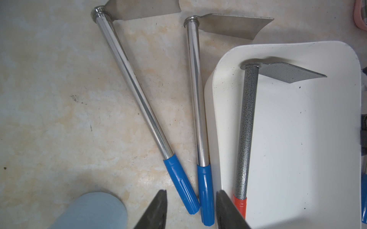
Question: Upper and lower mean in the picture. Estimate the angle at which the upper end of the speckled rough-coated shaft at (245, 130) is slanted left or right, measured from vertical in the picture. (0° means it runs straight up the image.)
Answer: Right by 5 degrees

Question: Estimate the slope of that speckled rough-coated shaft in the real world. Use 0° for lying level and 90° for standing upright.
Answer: 4 degrees

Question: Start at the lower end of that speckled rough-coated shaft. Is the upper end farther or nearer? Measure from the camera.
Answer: Nearer

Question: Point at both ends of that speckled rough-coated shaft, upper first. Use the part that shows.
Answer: (251, 64) and (239, 199)

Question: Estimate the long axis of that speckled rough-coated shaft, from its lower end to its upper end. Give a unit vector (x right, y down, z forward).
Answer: [0.04, -1.00, -0.08]

